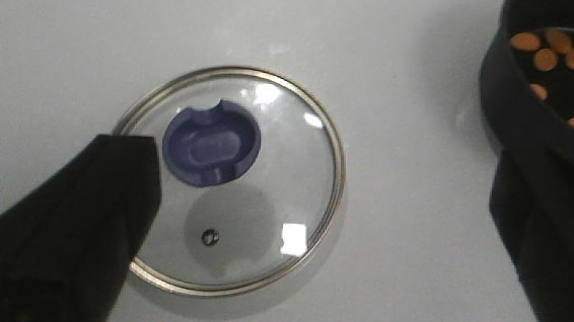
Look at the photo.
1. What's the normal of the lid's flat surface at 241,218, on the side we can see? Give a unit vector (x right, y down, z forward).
[-0.06, -0.35, -0.93]
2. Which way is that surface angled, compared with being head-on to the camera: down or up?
Up.
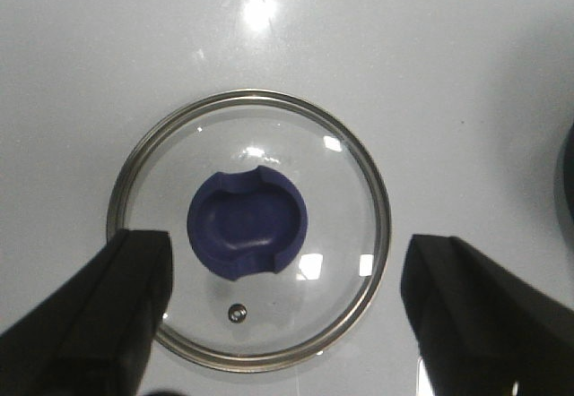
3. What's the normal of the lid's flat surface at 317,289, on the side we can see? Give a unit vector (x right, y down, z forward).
[0.02, -0.08, -1.00]
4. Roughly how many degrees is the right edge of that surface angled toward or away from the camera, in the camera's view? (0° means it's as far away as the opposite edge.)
5° away from the camera.
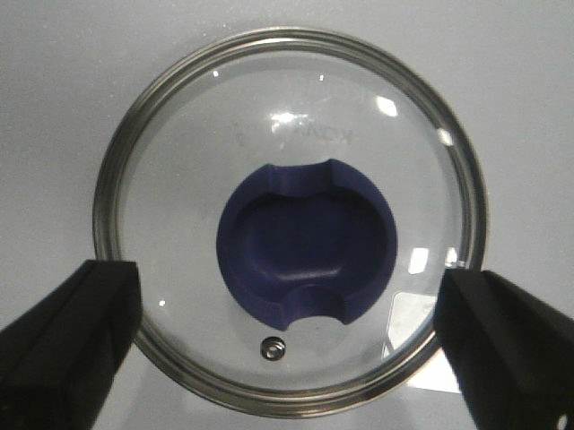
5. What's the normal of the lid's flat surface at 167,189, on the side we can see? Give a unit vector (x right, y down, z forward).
[0.04, 0.10, -0.99]
